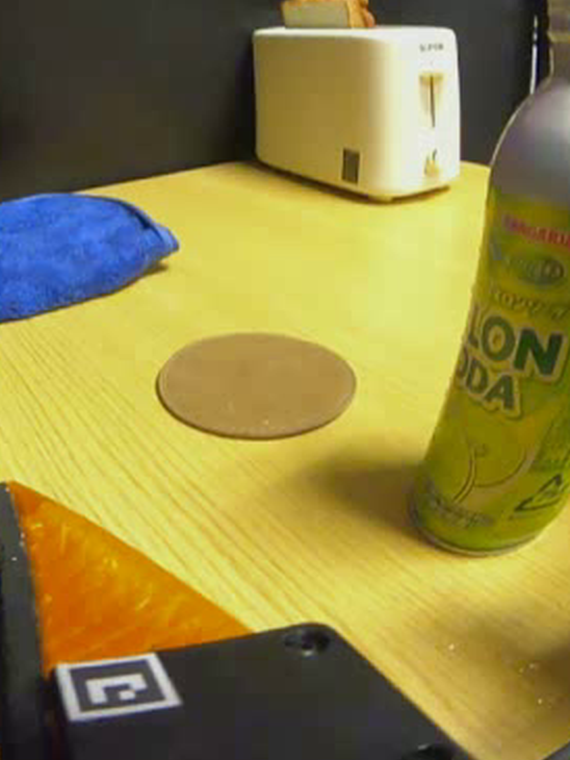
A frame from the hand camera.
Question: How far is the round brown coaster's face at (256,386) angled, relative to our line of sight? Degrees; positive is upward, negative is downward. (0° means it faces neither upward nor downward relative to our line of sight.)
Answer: 56

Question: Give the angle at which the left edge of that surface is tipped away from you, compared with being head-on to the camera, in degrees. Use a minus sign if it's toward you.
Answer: -6

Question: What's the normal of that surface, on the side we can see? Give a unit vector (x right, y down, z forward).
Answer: x=0.08, y=-0.83, z=-0.55

